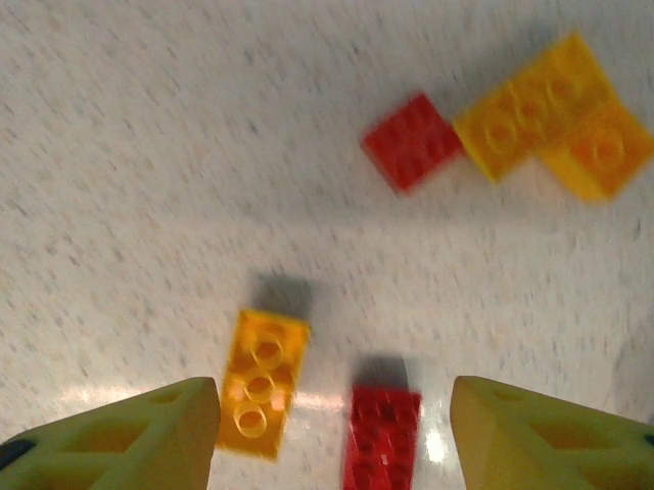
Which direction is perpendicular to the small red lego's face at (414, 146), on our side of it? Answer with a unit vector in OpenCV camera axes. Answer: [0.02, 0.08, -1.00]
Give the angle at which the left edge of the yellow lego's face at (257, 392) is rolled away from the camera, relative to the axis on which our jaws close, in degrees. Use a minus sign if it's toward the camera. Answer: -1
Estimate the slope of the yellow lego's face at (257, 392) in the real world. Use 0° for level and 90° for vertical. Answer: 3°.
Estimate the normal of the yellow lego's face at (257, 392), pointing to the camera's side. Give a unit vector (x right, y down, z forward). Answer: [0.01, 0.04, -1.00]
